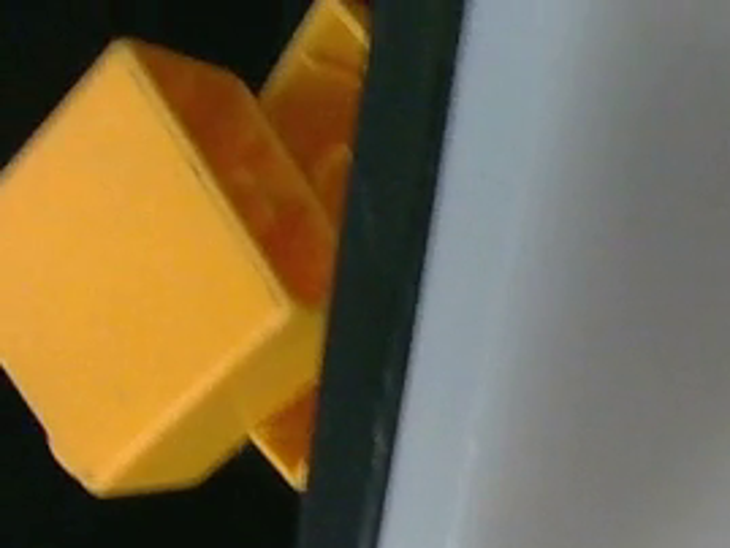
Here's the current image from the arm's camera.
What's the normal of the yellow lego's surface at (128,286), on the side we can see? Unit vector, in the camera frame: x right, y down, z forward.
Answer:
x=-0.68, y=-0.02, z=-0.74
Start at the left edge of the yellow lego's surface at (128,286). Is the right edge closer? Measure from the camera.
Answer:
yep
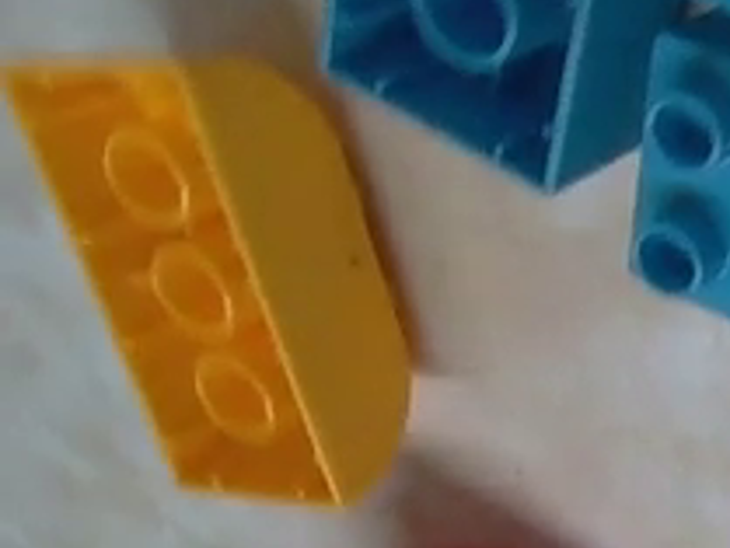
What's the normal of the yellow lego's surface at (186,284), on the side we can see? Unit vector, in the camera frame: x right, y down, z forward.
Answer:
x=-0.60, y=0.40, z=-0.69
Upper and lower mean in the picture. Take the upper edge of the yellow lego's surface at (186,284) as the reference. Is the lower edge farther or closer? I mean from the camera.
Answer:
farther
